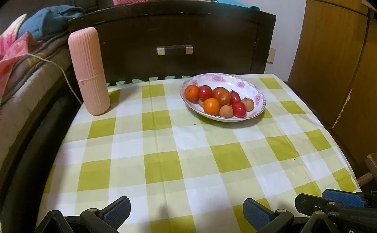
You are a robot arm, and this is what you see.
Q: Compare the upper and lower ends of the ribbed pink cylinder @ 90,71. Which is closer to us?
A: upper
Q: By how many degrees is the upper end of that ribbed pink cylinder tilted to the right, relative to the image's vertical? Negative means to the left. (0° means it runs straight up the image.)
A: -12
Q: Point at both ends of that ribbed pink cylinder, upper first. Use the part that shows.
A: 82,28 and 100,114
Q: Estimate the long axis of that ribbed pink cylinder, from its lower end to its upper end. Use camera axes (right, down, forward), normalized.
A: (0.08, -0.79, -0.61)
